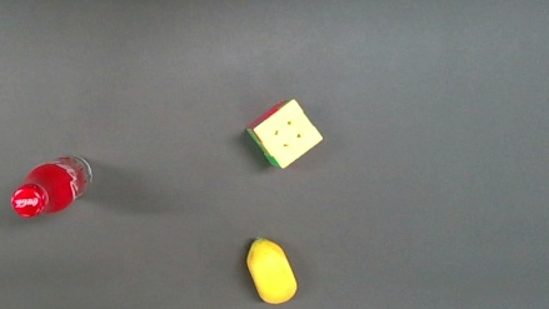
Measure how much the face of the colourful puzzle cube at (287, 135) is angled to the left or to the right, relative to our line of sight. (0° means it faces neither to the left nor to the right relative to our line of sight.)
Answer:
8 degrees to the right
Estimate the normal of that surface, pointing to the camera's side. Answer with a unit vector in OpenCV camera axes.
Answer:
(0.12, 0.08, -0.99)
